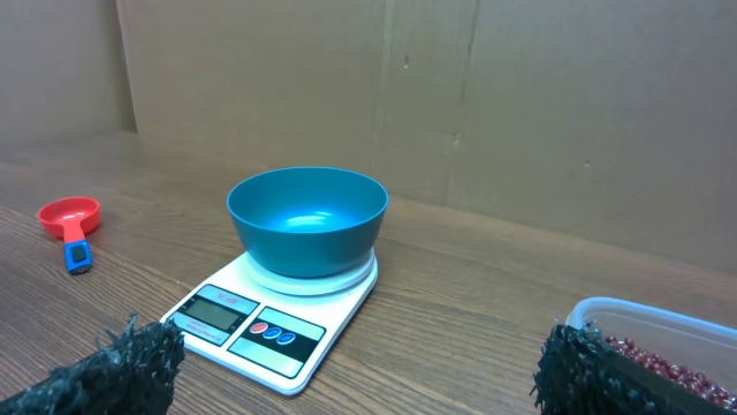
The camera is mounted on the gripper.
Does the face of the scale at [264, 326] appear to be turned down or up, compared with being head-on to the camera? up
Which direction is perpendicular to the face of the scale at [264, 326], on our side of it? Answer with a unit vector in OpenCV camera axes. [0.01, -0.86, -0.52]
